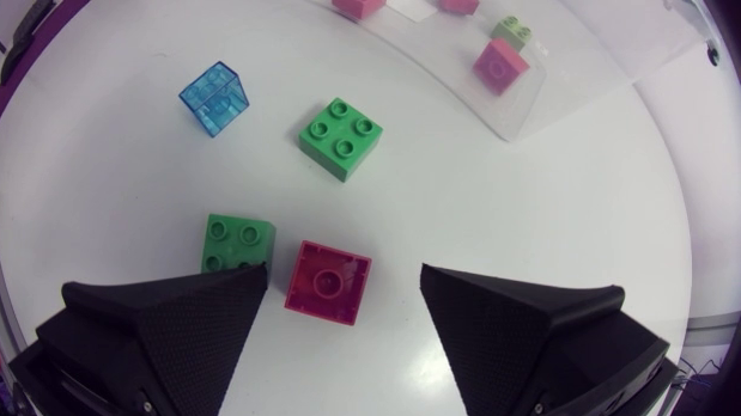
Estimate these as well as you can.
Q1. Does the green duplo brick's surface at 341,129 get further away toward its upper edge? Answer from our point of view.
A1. yes

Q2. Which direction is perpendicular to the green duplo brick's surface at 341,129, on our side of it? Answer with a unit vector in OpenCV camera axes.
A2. (0.15, -0.19, -0.97)

